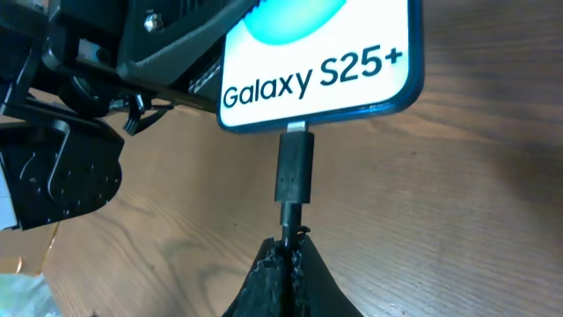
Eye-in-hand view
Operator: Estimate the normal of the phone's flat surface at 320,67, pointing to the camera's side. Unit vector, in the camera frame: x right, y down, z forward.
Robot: [-0.54, -0.13, -0.83]
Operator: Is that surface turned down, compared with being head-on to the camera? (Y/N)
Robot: N
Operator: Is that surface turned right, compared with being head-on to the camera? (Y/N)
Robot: N
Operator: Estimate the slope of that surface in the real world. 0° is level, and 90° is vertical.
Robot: 12°
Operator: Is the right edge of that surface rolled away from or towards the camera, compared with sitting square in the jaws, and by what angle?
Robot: towards by 33°
